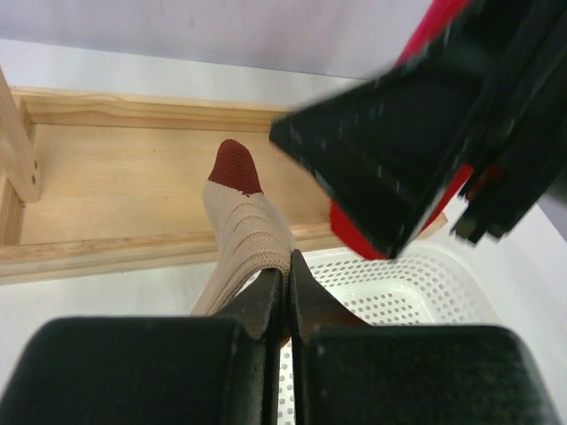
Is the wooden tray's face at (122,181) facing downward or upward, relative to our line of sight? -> upward
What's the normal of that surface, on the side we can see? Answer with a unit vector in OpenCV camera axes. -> (0.30, -0.54, -0.78)
